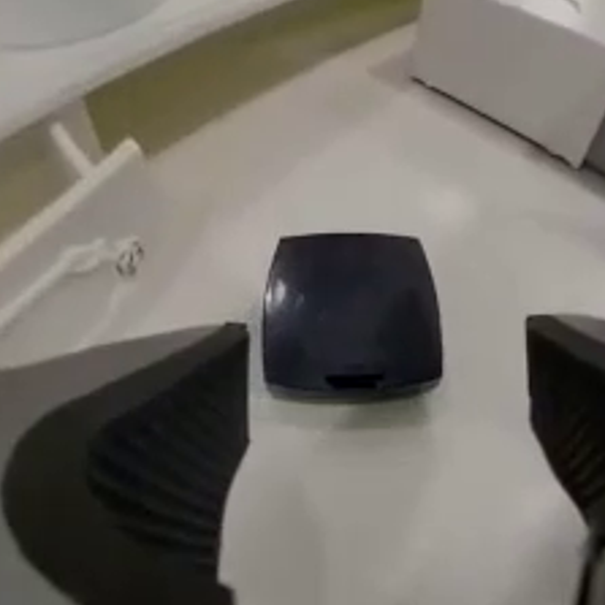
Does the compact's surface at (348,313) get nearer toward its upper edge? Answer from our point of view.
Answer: nope
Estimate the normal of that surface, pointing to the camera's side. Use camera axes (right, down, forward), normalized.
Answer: [-0.06, -0.45, -0.89]
